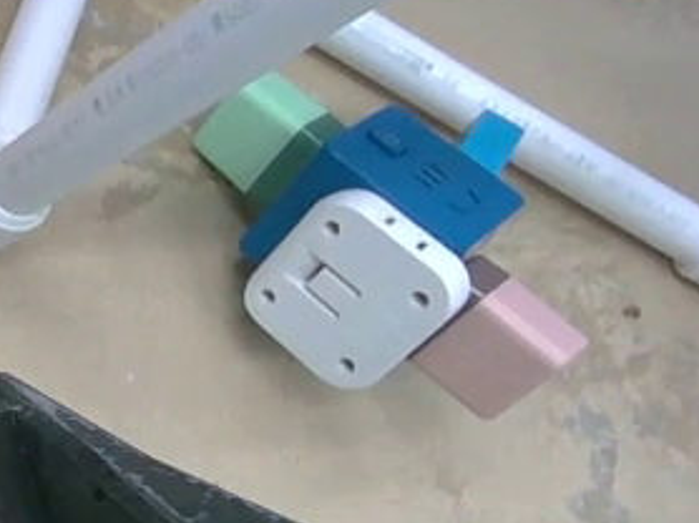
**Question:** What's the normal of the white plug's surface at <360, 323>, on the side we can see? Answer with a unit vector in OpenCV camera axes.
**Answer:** (-0.39, 0.35, -0.85)

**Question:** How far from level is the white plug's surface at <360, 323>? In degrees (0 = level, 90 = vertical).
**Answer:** 78 degrees

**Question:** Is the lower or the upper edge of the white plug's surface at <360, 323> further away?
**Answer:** the lower edge

